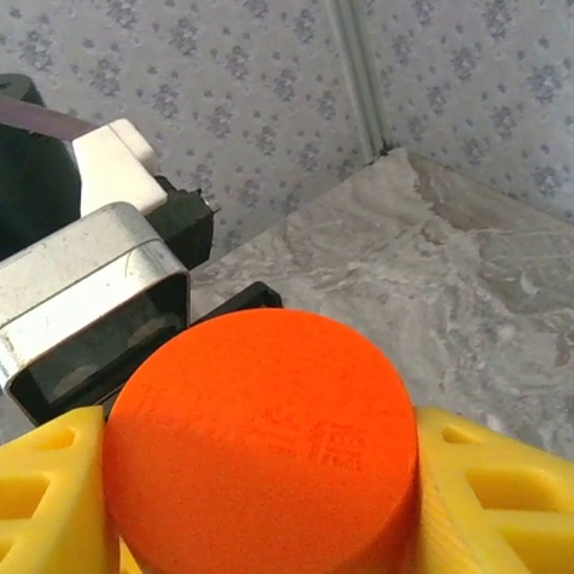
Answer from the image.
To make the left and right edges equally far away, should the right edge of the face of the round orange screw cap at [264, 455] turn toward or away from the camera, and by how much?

turn it away from the camera by 3°

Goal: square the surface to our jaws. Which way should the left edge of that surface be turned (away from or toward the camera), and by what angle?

turn it toward the camera by 3°

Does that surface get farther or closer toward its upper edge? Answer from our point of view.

farther

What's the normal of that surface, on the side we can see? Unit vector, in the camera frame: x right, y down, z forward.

(-0.02, -0.66, -0.75)

